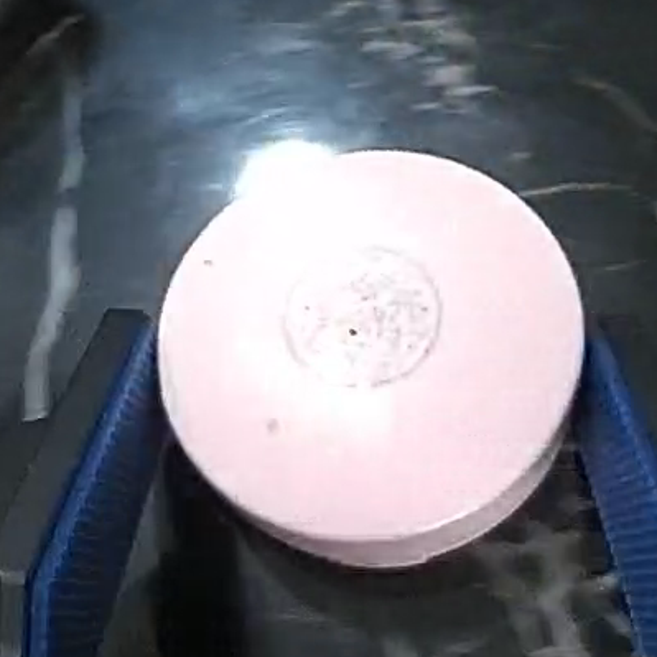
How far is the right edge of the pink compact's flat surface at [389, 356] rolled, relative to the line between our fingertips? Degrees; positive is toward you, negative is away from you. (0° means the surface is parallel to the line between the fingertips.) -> 7
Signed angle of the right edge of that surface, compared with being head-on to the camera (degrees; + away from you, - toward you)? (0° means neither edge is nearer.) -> -7
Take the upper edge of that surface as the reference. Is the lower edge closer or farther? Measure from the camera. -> closer
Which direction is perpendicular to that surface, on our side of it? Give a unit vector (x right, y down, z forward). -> [-0.16, -0.40, -0.90]
